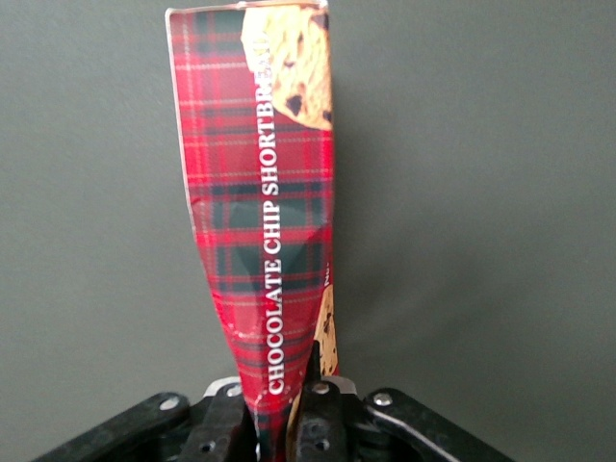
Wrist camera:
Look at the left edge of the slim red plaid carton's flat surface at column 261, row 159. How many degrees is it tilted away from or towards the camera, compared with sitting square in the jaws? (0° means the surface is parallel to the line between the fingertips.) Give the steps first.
Normal (right, down, forward): (0.01, 0.16, -0.99)
Line between the fingertips: (1.00, -0.01, 0.00)
Result: 1° towards the camera
